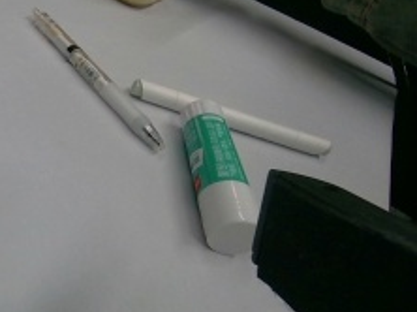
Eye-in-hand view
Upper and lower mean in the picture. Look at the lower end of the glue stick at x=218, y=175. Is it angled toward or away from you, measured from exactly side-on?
Toward
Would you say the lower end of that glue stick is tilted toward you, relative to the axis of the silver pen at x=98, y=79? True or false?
True
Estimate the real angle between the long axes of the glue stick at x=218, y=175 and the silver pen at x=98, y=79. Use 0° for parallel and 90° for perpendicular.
39 degrees
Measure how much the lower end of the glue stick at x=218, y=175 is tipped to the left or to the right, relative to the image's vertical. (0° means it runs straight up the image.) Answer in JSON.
{"direction": "right", "degrees": 14}
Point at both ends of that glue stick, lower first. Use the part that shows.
x=237, y=253 and x=199, y=100
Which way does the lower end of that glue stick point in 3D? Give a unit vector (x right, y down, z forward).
[0.15, 0.69, -0.70]
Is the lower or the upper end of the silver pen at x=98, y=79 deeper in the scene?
Upper
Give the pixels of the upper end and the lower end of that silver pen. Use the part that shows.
x=33, y=11 and x=162, y=148
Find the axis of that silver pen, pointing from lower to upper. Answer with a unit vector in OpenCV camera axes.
[-0.65, -0.71, 0.27]
